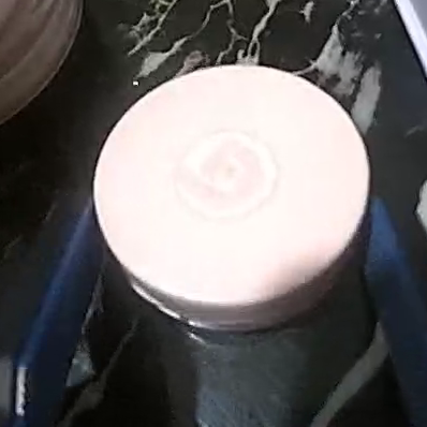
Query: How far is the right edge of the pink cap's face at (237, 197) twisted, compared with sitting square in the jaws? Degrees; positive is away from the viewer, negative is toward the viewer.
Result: -4
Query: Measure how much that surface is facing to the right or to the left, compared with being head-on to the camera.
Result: 4° left.
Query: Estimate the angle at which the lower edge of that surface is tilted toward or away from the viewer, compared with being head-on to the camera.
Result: 22° toward.
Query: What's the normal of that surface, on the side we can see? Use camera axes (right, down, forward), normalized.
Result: (-0.09, -0.35, -0.93)
